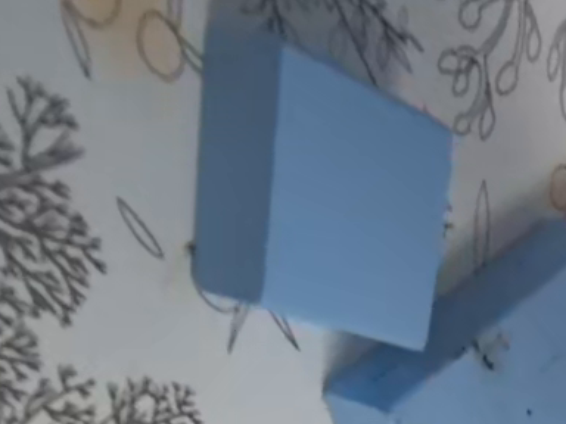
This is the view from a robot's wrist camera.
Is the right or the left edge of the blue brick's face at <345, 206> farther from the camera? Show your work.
Normal (right, down, forward): x=0.62, y=0.03, z=-0.78
Result: right
